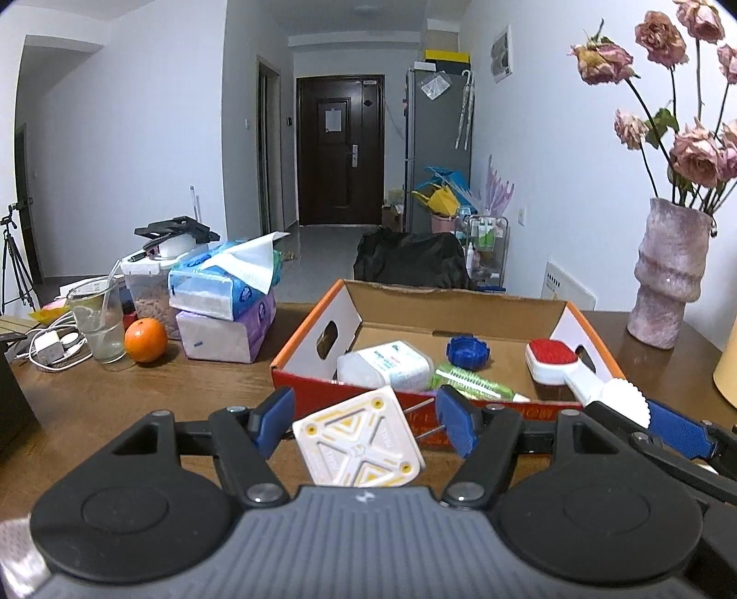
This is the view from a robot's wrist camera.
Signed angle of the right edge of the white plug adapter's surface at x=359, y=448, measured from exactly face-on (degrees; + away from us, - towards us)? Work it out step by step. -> Normal (right, down, forward): [-0.04, -0.69, -0.72]
Result: -4
